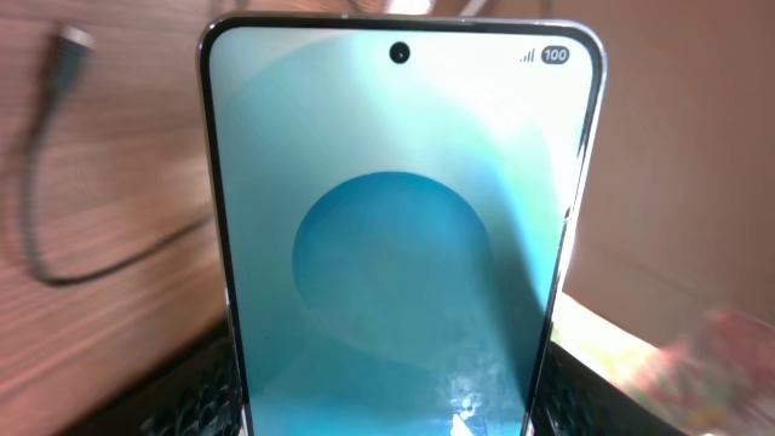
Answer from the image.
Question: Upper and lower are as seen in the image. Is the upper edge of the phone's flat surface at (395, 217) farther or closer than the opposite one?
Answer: closer

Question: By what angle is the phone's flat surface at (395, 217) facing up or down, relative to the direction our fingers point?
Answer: 6 deg up

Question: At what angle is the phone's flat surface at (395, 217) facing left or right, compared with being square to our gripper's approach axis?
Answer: 2 deg left

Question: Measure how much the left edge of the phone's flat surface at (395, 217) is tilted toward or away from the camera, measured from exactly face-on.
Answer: 1 deg away from the camera

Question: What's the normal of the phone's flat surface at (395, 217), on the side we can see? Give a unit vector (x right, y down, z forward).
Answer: (-0.03, 0.34, -0.94)

